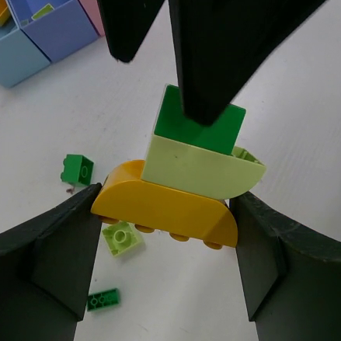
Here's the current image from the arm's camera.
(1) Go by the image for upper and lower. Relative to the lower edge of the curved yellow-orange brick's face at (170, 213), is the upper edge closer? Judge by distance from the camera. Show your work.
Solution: Normal (right, down, forward): [0.01, 0.34, -0.94]
Result: yes
